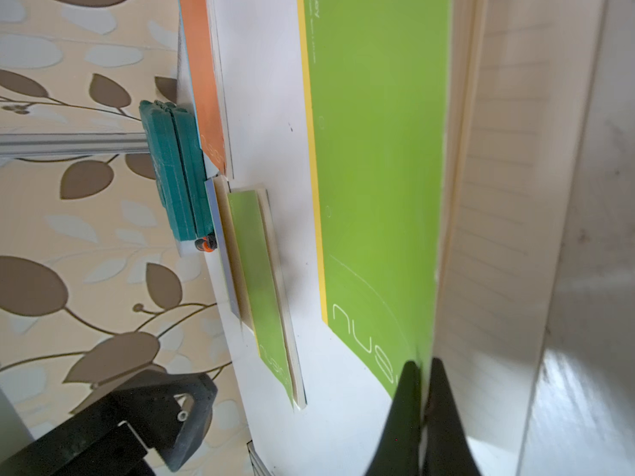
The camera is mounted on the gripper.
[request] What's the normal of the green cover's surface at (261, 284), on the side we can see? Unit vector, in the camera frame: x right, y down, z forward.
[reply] x=-0.88, y=0.24, z=-0.42
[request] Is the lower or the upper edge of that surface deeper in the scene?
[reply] Lower
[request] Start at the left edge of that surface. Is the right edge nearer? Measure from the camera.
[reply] Yes
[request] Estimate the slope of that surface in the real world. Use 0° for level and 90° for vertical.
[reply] 2°
